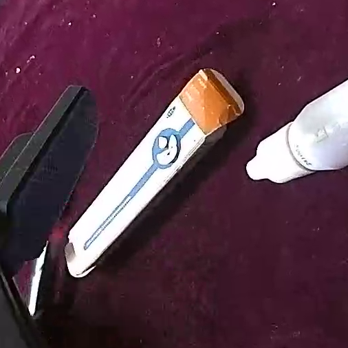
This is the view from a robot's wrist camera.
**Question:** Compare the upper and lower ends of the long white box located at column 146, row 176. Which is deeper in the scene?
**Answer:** The lower end.

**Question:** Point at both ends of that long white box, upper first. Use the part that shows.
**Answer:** column 227, row 78 and column 64, row 269

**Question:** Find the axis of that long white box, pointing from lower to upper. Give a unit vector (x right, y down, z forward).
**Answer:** (0.57, -0.68, -0.46)

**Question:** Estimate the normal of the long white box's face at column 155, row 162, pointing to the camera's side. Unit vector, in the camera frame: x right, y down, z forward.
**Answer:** (-0.68, -0.05, -0.73)

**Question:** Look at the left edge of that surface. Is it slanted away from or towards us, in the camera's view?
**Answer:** Away.

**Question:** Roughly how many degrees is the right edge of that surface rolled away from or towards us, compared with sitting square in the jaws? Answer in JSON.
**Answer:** {"direction": "towards", "degrees": 34}

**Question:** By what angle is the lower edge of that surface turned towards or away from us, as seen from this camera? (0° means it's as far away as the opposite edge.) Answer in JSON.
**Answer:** {"direction": "towards", "degrees": 6}

